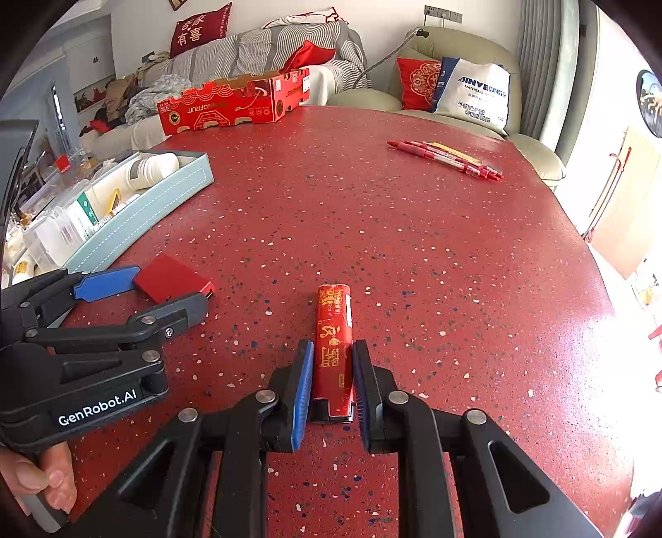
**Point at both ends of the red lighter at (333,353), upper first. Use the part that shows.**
(335,284) and (330,423)

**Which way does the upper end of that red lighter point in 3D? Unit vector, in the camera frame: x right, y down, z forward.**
x=0.03, y=-0.71, z=0.70

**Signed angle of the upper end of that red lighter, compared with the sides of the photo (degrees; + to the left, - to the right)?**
-2

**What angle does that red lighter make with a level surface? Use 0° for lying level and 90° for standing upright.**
3°.

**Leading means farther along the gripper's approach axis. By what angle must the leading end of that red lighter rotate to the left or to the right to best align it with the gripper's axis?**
Turn it 2° left.

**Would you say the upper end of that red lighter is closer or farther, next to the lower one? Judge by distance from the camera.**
Farther.

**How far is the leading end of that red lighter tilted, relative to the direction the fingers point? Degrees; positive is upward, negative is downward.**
34

